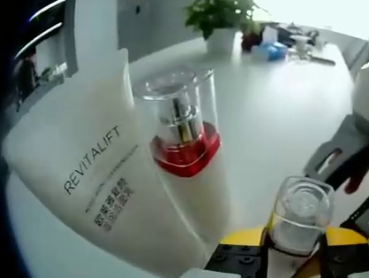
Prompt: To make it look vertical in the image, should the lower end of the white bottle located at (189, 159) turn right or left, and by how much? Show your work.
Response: Ends: lower (223, 244); upper (171, 70)
Result: Turn it 17 degrees left

